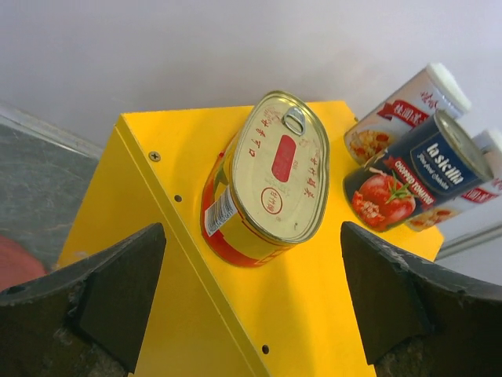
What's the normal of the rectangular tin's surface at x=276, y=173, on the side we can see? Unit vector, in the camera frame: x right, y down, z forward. [0.55, -0.51, -0.66]
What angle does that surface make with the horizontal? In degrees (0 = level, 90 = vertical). 1 degree
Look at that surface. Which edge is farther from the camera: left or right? Right
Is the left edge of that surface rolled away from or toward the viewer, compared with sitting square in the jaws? Toward
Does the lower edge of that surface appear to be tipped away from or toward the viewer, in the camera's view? Toward
